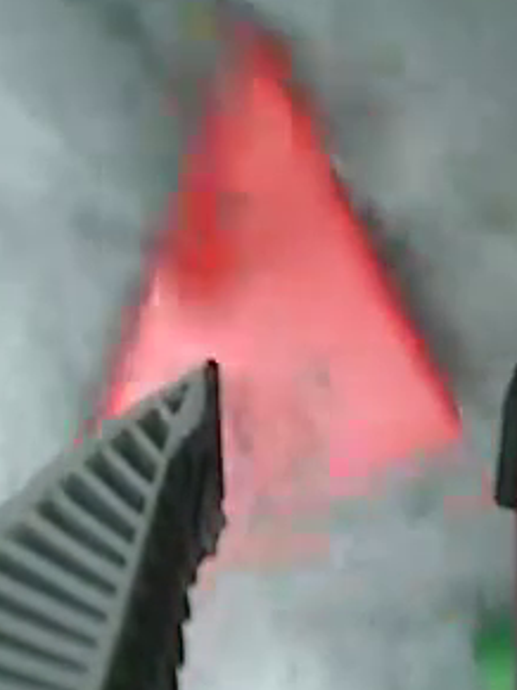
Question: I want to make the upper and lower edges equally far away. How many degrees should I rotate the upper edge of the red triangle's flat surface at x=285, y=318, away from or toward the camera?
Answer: turn it 42° away from the camera

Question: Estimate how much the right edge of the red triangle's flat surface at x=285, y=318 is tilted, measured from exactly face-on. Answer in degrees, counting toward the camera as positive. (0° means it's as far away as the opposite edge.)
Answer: -4

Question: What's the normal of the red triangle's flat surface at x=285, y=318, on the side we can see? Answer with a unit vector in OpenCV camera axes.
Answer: x=0.03, y=0.69, z=-0.73

